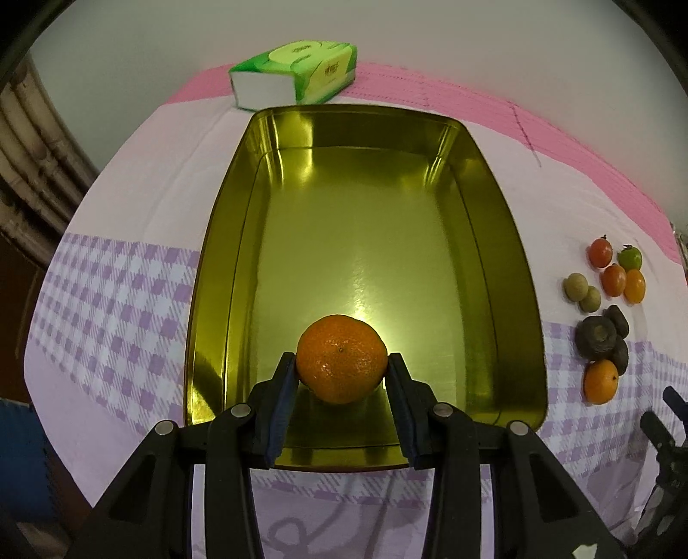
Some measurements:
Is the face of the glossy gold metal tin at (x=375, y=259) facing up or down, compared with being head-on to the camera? up
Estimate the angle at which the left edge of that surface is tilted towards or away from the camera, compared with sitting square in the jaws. 2° towards
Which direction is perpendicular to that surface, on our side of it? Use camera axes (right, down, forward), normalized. (0.05, -0.40, -0.92)
